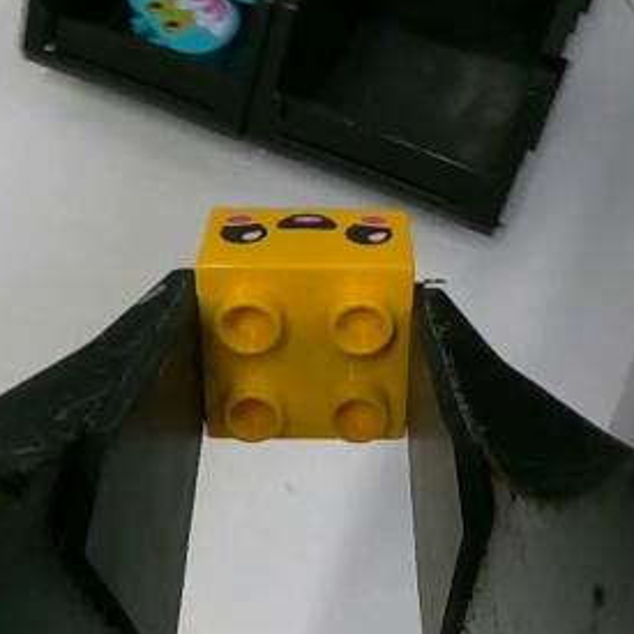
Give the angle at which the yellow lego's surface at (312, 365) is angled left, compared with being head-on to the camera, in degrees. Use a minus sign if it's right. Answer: -1
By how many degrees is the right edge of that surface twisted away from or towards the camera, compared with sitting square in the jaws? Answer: 3 degrees away from the camera.
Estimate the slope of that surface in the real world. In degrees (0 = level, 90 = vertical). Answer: 50 degrees.
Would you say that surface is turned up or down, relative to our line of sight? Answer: Down.
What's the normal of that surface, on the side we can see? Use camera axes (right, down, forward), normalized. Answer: [0.02, 0.47, -0.88]
